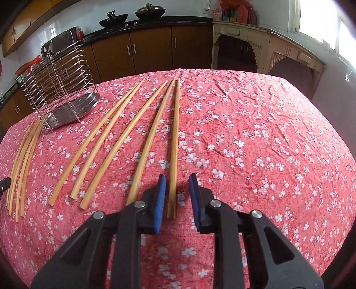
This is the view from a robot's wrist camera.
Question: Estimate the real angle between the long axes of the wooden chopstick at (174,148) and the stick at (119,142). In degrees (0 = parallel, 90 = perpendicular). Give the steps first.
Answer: Ends: lower (171,218); upper (178,78)
Axis, upper to lower (right, down, forward): (-0.02, 0.78, -0.63)
Other ends: upper (167,81); lower (82,208)
Other axis, lower to upper: (0.28, -0.74, 0.61)
Result: 15 degrees

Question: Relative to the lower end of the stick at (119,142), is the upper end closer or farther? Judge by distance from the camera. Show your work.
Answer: Ends: upper (167,81); lower (82,208)
Axis, lower to upper (right, down, forward): (0.28, -0.74, 0.61)
Result: Farther

